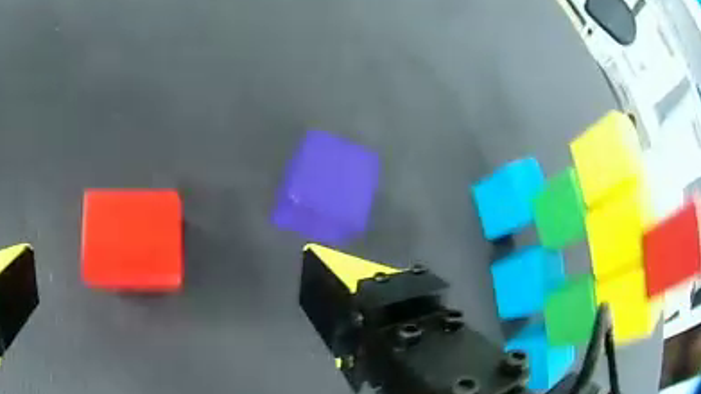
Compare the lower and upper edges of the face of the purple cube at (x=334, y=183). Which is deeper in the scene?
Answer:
The upper edge
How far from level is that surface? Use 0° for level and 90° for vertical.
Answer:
1°
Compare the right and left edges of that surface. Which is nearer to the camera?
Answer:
The left edge
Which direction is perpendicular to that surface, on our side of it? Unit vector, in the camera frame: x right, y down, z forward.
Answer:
x=0.41, y=-0.31, z=-0.86
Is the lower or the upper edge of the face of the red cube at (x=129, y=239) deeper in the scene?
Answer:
The upper edge
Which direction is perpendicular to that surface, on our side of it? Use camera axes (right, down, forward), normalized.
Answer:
x=0.42, y=-0.33, z=-0.84
